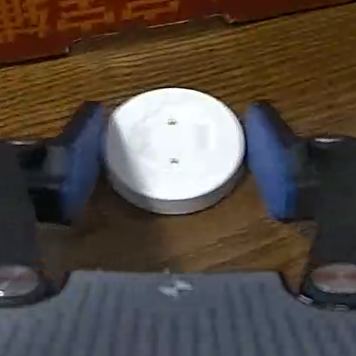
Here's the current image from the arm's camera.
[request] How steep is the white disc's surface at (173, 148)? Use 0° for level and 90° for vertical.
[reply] 12°.
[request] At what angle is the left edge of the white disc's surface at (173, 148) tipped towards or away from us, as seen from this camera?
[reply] 0°.
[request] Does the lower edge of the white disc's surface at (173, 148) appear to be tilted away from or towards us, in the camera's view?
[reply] Towards us.
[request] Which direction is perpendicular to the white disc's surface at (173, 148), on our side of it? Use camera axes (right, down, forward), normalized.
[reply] [0.01, -0.35, -0.94]
